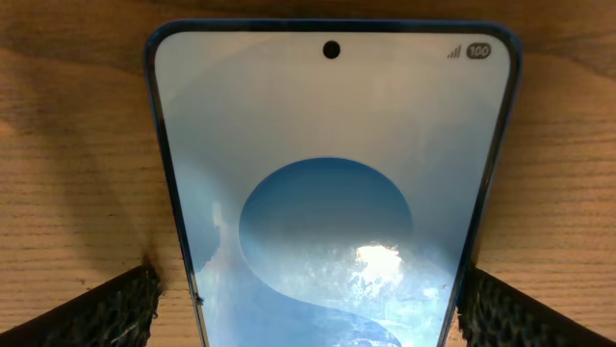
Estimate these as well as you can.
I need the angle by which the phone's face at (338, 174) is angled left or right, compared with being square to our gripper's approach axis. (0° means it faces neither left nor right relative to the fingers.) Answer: 0 deg
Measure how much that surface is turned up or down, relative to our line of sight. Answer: 25 deg down
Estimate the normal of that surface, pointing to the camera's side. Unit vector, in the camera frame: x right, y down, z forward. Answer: [-0.01, 0.42, -0.91]
